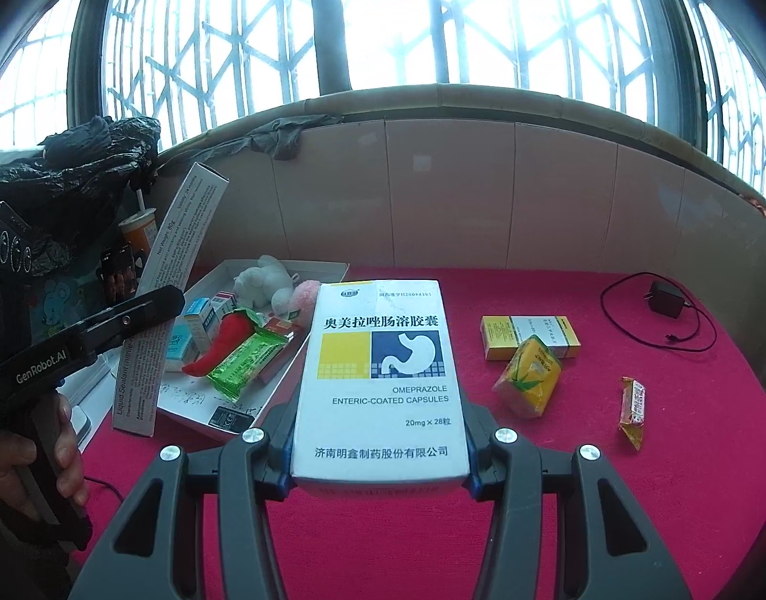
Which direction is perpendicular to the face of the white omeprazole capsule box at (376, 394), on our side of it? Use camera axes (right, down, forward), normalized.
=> x=-0.05, y=-0.68, z=-0.73
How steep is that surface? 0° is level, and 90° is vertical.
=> 13°
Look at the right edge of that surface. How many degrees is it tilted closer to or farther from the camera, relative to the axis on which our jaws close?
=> closer to the camera by 4°
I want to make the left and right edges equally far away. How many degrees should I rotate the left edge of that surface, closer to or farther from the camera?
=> turn it closer to the camera by 4°
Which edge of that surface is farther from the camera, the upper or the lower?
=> the upper edge
